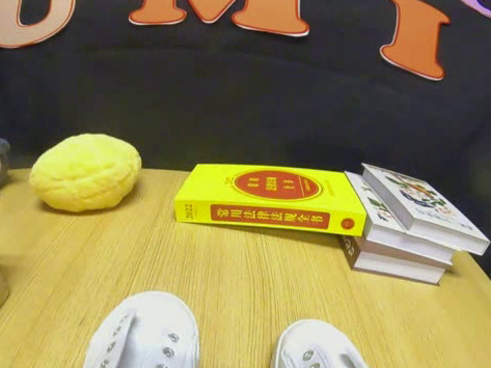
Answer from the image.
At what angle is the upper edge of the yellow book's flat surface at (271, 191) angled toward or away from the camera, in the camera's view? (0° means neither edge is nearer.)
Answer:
away by 65 degrees
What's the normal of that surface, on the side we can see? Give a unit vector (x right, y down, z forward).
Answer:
x=0.00, y=-0.92, z=-0.40
